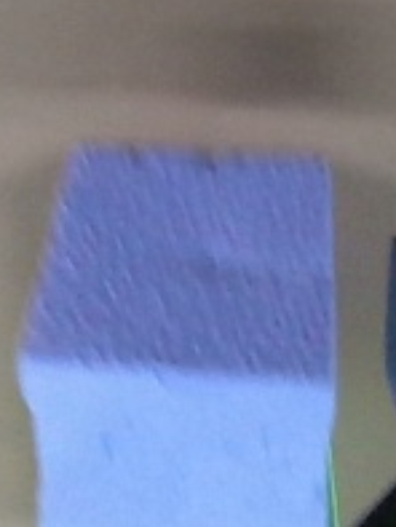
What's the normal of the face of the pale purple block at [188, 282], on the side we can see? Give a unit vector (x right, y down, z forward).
x=0.01, y=-0.73, z=-0.69
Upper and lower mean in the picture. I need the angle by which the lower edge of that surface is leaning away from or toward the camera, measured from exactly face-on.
46° toward
